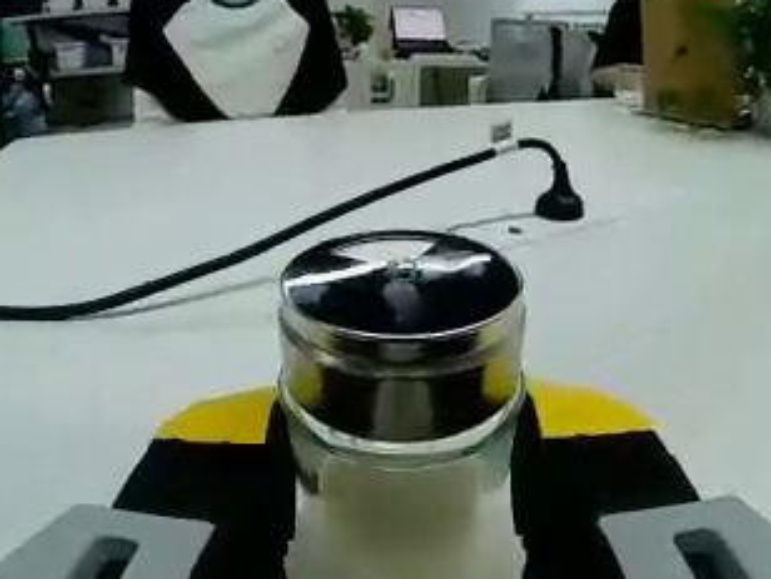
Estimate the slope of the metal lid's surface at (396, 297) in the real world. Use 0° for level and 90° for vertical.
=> 8 degrees
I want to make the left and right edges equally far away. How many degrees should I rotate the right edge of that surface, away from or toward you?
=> turn it 3 degrees toward me
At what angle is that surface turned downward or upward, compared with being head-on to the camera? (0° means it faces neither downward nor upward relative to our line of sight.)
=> 54 degrees up
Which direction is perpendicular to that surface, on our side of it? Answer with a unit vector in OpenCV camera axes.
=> (0.02, -0.82, -0.57)
